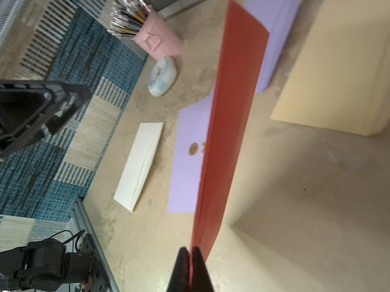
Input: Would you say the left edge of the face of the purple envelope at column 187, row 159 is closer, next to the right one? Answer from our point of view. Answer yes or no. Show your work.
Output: Normal (right, down, forward): x=-0.64, y=-0.37, z=-0.67
Result: No.
